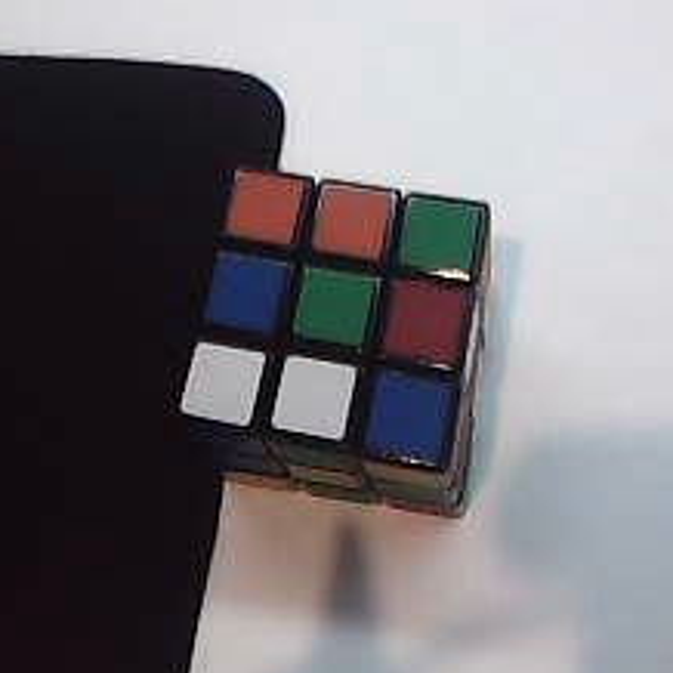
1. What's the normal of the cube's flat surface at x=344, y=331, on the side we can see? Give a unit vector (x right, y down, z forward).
(-0.11, -0.28, -0.95)
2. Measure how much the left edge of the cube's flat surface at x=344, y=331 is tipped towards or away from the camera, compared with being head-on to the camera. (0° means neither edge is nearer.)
6° away from the camera
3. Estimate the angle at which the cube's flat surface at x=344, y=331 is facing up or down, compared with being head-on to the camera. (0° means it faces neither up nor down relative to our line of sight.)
16° up
